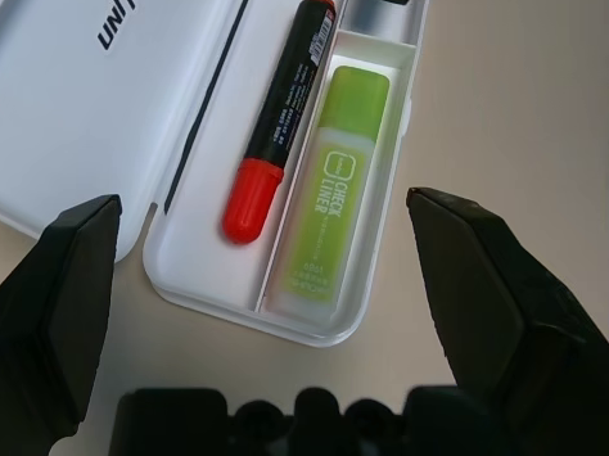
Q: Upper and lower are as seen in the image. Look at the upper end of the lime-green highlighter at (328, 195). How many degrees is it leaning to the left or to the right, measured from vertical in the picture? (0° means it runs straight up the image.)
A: Right by 15°
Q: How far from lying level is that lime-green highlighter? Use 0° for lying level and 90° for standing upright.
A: 3°
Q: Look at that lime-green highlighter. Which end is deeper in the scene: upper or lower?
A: Upper
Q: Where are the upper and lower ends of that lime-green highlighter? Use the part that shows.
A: (362, 69) and (295, 319)
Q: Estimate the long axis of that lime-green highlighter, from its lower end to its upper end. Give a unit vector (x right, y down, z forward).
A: (0.26, -0.91, 0.31)
